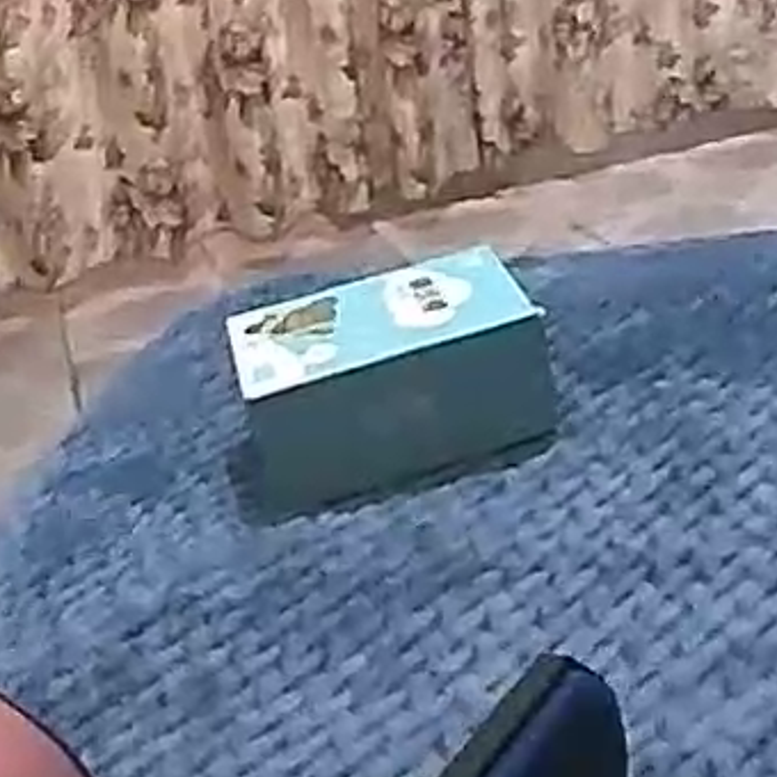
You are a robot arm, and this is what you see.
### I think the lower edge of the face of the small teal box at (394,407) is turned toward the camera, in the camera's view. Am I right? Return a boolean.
False

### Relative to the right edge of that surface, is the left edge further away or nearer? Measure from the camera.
Nearer.

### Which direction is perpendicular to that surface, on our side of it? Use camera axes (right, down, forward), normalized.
[0.19, 0.32, -0.93]

